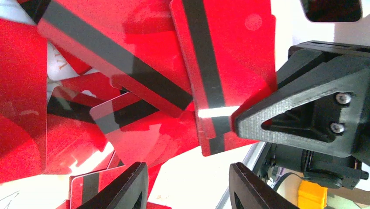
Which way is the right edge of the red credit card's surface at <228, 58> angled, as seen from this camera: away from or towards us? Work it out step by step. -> Normal (right, down, forward): [0.20, 0.42, -0.89]
Result: Away from us
